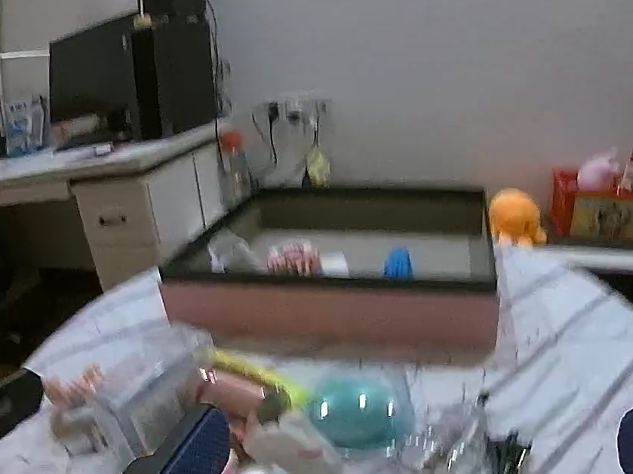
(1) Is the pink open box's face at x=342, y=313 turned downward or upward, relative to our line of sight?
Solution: down
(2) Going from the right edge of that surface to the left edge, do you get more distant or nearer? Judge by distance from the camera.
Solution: more distant
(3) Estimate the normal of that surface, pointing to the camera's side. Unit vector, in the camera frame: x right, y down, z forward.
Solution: x=-0.29, y=0.33, z=-0.90
